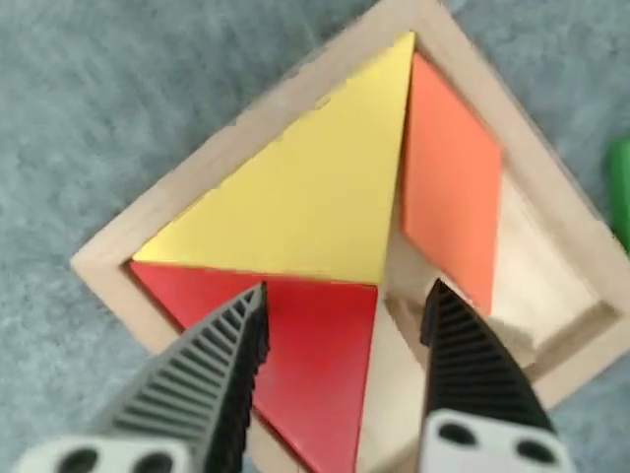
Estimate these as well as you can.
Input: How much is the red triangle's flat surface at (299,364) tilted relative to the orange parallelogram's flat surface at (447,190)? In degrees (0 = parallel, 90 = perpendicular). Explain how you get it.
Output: Normal (right, down, forward): [0.03, 0.15, -0.99]
Other normal: [0.04, 0.14, -0.99]
Result: 1°
